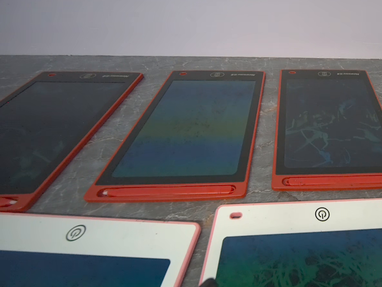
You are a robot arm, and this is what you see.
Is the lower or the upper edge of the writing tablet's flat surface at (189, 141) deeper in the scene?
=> Upper
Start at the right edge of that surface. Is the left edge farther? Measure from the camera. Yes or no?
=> Yes
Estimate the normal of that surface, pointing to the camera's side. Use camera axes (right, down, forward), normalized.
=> [-0.32, -0.73, -0.60]
